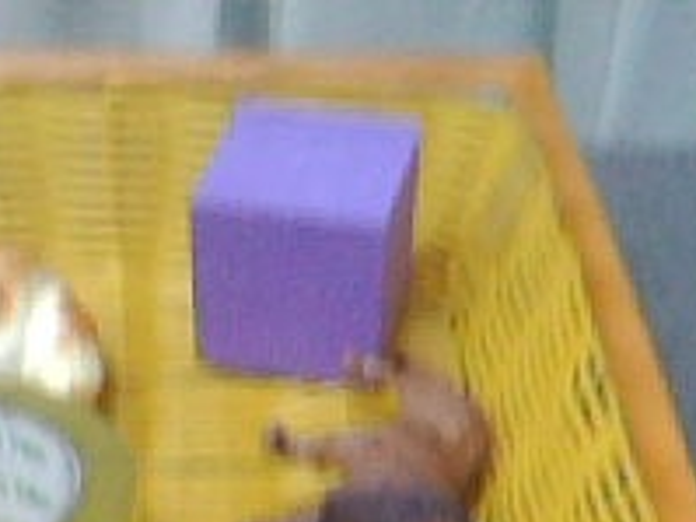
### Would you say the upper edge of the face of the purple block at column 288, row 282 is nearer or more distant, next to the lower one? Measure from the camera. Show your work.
Normal (right, down, forward): x=-0.23, y=0.52, z=-0.82
Result: nearer

